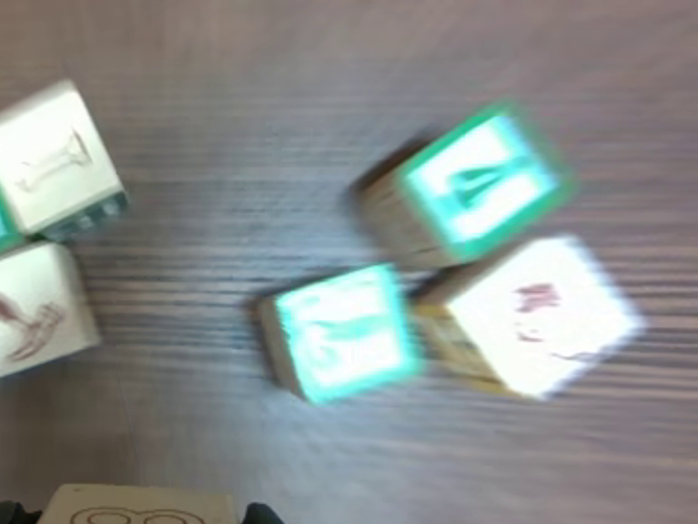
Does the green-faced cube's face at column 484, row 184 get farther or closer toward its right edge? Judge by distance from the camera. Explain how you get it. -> Normal (right, down, forward): [0.24, -0.10, -0.97]
Result: Farther
